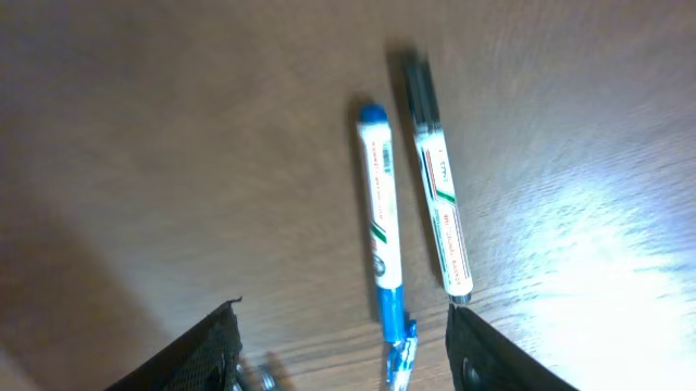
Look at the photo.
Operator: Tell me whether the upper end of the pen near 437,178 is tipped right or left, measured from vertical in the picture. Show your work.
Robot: Ends: upper 412,53; lower 461,304
Result: left
